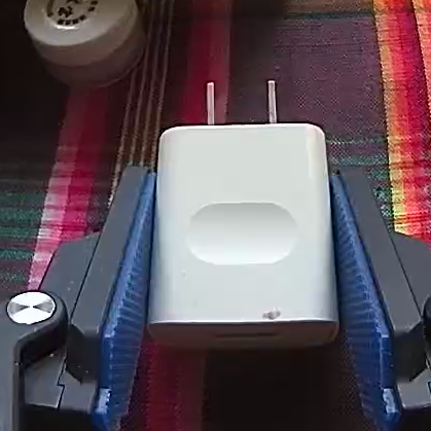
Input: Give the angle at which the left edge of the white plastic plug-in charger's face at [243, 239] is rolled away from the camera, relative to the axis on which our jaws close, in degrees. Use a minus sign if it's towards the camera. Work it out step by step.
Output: Normal (right, down, forward): (-0.09, -0.37, -0.92)
Line between the fingertips: (1.00, 0.01, -0.03)
Result: 3
